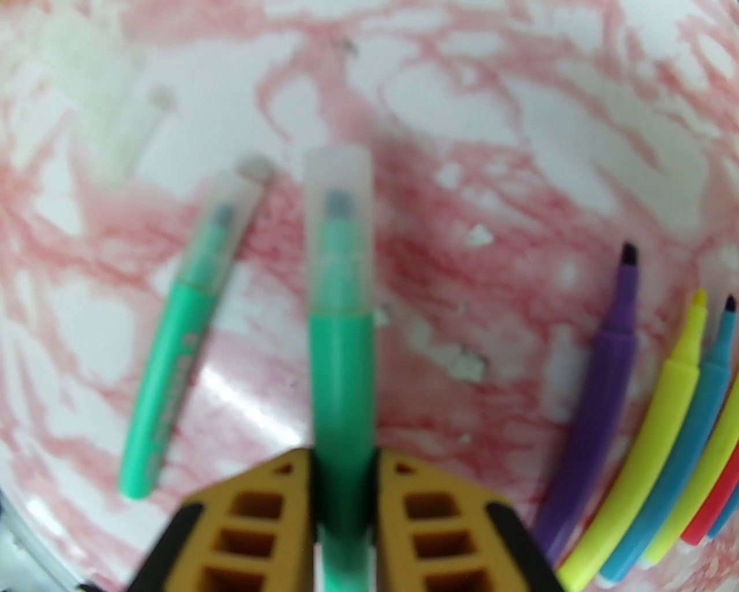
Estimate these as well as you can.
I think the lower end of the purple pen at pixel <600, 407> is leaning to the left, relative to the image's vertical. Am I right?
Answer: Yes.
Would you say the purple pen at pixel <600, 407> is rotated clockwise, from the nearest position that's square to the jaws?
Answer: Yes.
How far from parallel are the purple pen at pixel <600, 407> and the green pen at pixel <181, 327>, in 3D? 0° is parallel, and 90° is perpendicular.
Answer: 17°.
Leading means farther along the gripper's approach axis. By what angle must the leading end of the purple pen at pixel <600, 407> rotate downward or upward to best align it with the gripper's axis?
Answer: Turn it down by 64°.
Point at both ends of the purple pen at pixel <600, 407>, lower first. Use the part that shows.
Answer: <537, 560> and <627, 242>
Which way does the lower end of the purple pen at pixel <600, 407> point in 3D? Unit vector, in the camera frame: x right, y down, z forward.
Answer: [-0.14, 0.99, 0.06]
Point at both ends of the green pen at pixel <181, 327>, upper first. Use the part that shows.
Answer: <255, 156> and <131, 498>
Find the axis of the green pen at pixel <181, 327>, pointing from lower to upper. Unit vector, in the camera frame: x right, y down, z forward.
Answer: [0.42, -0.91, -0.04]
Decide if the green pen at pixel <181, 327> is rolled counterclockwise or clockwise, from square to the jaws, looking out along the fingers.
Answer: CW.
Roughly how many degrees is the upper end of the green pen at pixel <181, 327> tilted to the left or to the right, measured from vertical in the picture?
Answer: Right by 20°.
